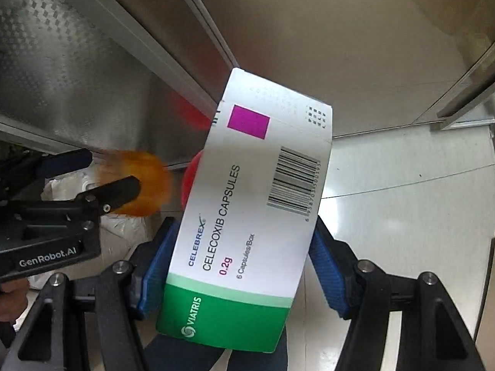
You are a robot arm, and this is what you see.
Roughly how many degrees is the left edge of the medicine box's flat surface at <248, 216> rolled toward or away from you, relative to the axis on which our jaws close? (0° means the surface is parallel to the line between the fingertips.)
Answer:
toward me by 14°
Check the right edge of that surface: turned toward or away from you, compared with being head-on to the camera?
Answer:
away from me
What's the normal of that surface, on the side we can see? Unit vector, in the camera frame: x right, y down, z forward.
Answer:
[0.26, -0.15, -0.95]
